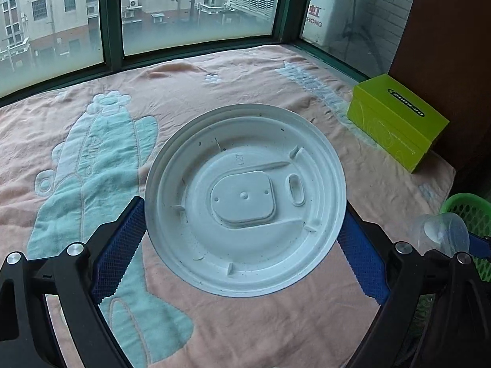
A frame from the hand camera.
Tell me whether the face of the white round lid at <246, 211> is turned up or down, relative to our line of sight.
Up.
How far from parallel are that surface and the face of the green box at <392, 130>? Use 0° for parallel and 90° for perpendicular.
75 degrees.
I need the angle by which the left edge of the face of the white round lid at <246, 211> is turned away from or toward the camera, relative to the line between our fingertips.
8 degrees away.
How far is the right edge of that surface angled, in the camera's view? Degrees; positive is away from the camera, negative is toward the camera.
-6
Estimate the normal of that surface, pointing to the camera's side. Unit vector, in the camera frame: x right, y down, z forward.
[-0.10, -0.31, -0.94]
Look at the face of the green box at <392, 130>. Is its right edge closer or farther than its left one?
Closer.
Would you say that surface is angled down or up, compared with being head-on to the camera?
Down.
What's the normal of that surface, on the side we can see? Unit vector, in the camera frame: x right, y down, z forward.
[-0.86, 0.39, -0.31]
